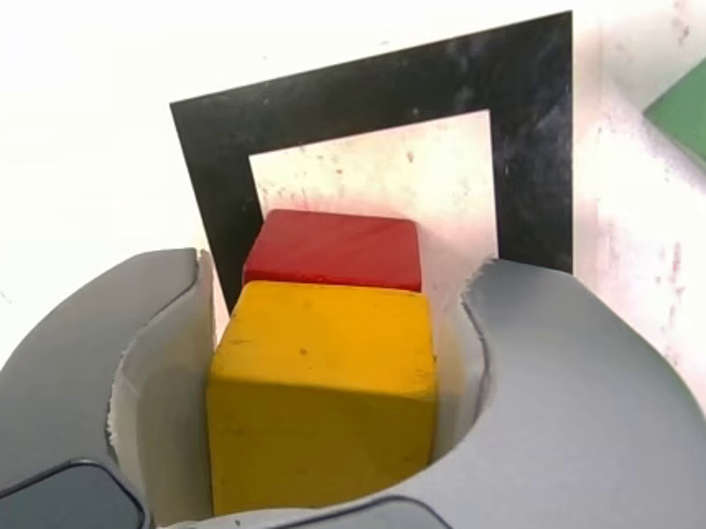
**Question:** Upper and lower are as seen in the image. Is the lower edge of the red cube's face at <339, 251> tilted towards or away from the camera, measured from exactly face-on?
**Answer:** Towards the camera.

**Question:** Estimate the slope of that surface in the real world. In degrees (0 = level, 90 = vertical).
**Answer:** 89 degrees.

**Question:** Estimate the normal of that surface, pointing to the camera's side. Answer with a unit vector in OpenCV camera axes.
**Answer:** [0.08, -0.90, -0.42]

